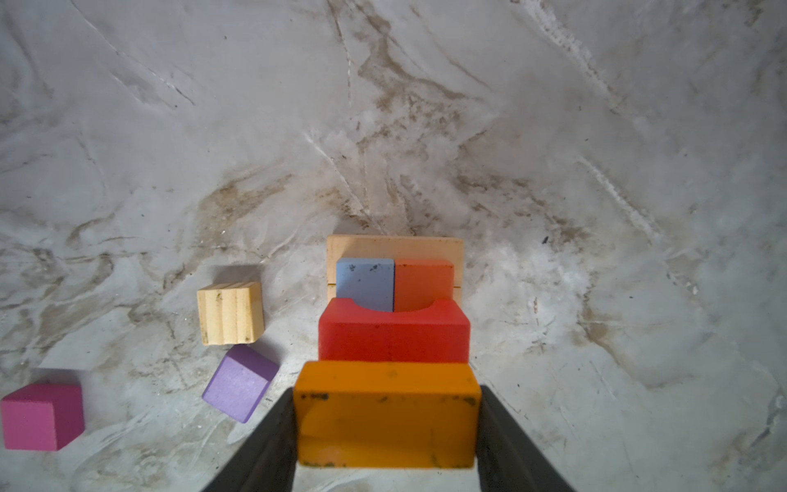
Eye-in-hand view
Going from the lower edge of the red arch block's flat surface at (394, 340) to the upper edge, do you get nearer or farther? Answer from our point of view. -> nearer
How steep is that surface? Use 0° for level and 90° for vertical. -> 2°
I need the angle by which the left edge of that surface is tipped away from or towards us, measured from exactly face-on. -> towards by 2°
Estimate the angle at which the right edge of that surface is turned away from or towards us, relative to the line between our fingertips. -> 0°
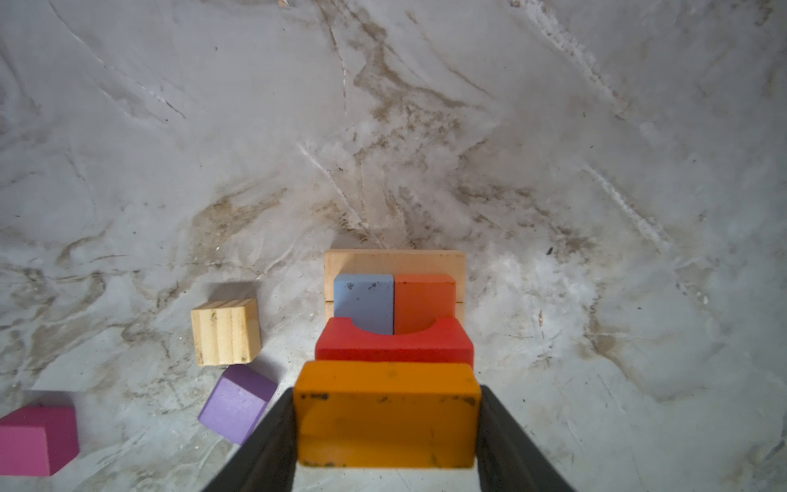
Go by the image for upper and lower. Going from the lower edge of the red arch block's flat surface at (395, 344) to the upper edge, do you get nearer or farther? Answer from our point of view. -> farther
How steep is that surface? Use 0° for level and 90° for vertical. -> 87°
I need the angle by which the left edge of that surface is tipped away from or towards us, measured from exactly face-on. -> towards by 2°
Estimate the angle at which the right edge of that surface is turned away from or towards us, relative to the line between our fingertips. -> 0°
